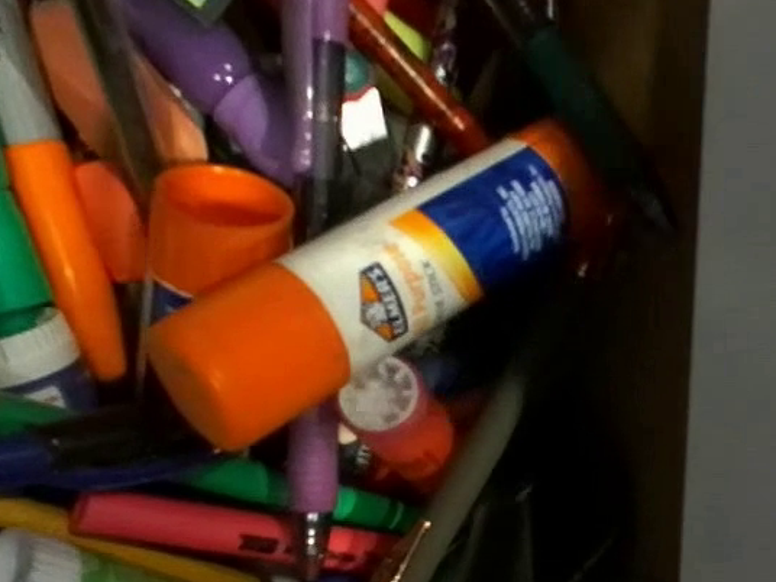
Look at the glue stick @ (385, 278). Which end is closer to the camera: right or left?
The left end

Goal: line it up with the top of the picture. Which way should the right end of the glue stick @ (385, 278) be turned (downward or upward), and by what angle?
Turn it downward by 31°

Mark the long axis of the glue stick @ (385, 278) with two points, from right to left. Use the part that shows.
(584, 158) and (175, 404)

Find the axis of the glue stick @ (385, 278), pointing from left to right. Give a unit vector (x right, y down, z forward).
(0.77, -0.48, 0.42)

